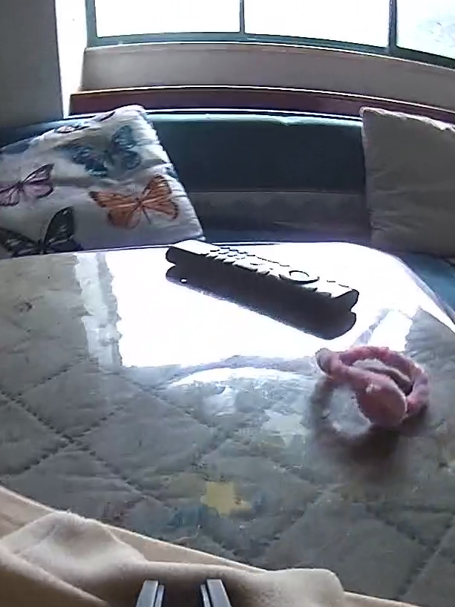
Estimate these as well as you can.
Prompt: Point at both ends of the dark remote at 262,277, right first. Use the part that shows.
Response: 355,309 and 167,250

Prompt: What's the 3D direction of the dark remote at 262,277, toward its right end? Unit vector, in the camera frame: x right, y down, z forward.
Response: x=0.75, y=0.27, z=-0.60

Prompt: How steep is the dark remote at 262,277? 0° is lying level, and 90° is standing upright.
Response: 0 deg

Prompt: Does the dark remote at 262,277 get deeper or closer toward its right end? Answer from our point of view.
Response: Closer

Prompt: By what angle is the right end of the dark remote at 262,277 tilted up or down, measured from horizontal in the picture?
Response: 18 deg down

